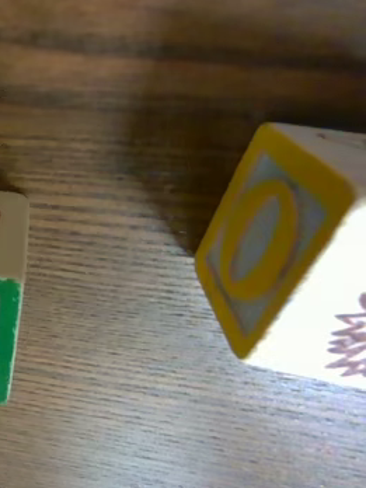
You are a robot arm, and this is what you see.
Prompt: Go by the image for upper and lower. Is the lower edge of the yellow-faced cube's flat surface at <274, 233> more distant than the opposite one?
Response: no

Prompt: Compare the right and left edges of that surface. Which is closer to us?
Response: the right edge

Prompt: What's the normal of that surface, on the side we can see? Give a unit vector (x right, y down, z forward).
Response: x=-0.91, y=-0.20, z=-0.36

